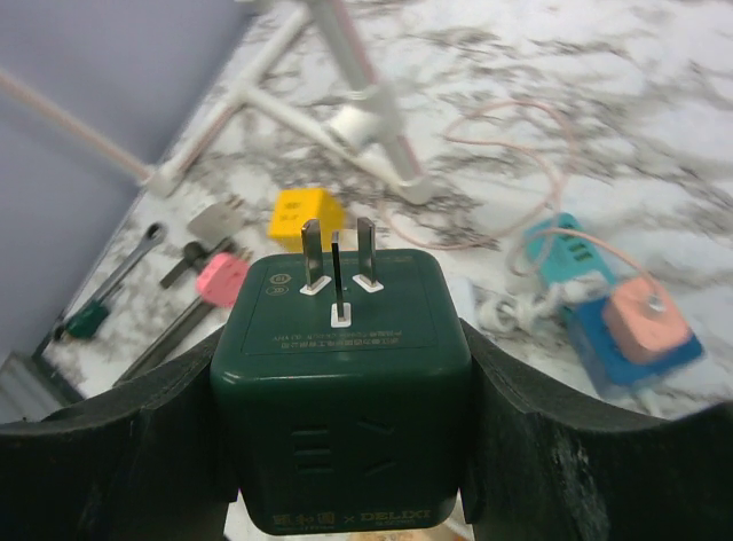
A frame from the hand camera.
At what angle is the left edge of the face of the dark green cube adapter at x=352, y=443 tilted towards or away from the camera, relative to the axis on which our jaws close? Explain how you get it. Normal (right, down, forward): (0.05, 0.47, -0.88)
Line between the fingertips: (1.00, -0.01, -0.01)
Result: 3° towards
